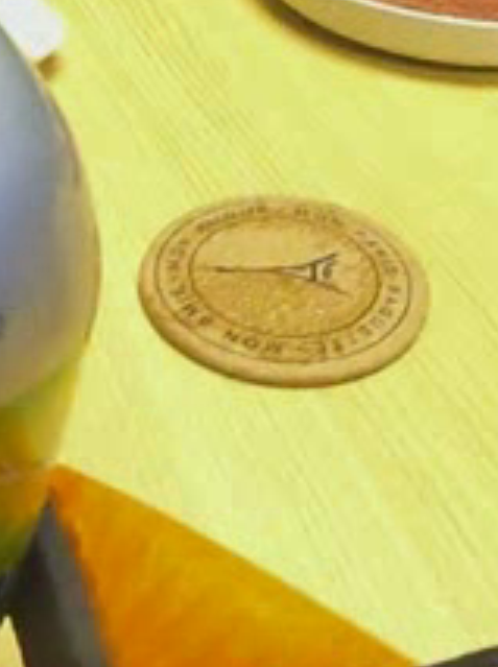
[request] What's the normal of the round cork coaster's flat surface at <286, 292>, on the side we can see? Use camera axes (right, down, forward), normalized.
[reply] x=0.16, y=-0.67, z=-0.72
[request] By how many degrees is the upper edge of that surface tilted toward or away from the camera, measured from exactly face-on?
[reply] 46 degrees away
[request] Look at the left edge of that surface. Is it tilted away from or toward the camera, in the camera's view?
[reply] Toward
